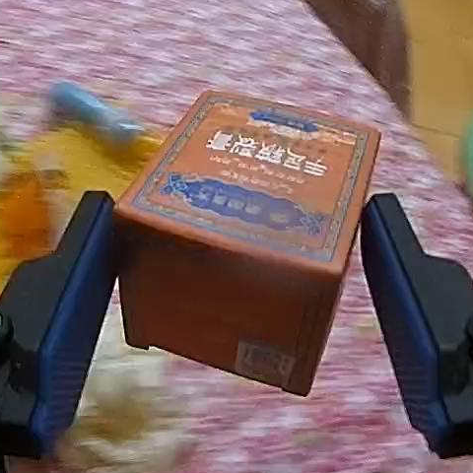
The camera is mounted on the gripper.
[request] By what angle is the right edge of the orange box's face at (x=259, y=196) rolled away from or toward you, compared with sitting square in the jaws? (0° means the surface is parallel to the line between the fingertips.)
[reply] 7 degrees away
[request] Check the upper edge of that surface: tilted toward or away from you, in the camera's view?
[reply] away
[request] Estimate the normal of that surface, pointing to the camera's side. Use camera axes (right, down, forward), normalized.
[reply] [0.12, -0.56, -0.82]
